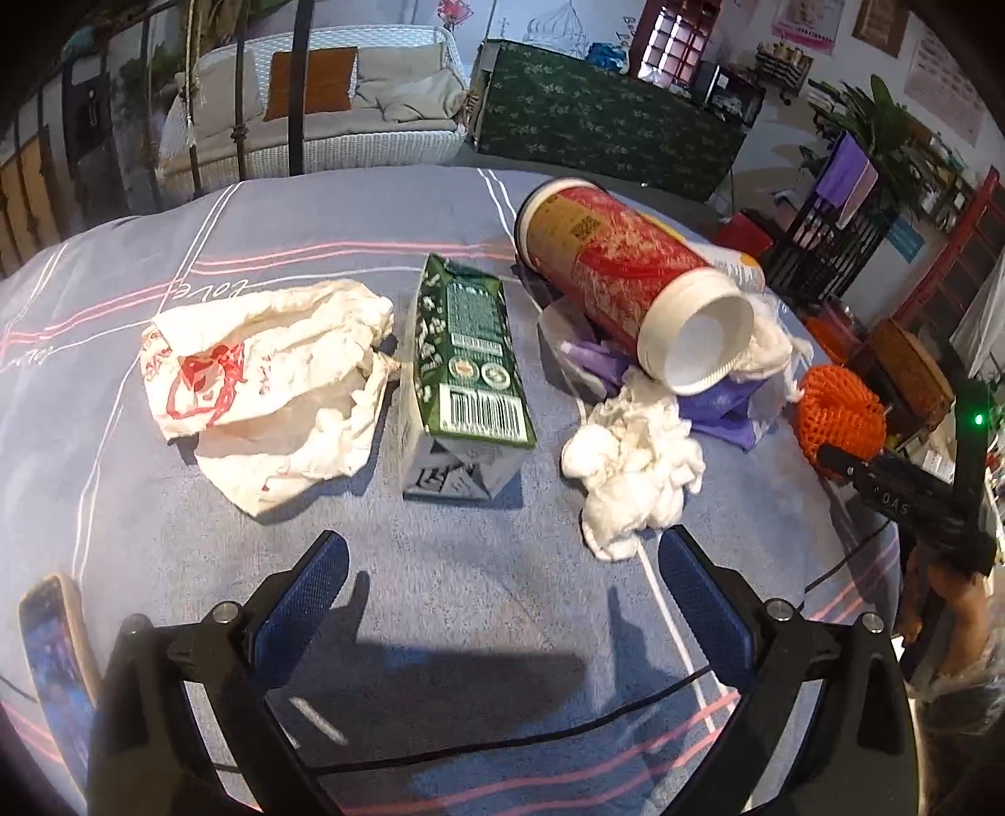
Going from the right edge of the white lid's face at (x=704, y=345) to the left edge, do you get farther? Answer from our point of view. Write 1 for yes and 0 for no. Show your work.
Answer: Normal (right, down, forward): (0.25, 0.54, -0.80)
Result: 0
